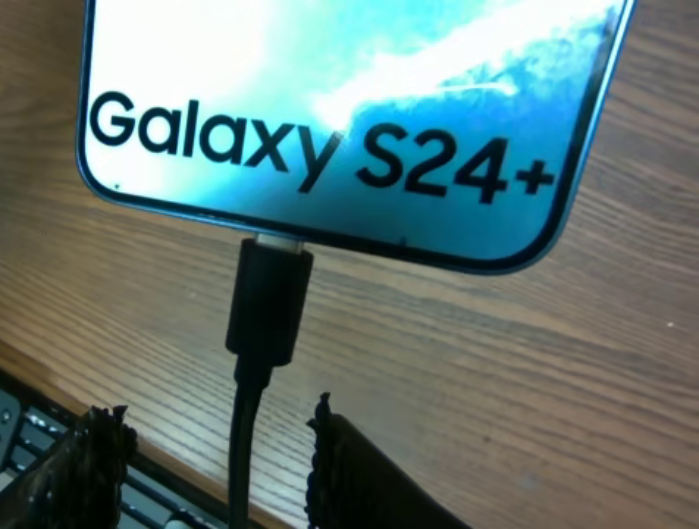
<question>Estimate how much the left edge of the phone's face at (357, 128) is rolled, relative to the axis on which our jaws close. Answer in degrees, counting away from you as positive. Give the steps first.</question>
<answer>Normal (right, down, forward): x=-0.06, y=0.17, z=-0.98
Line between the fingertips: x=0.97, y=0.01, z=0.25
Result: 18</answer>
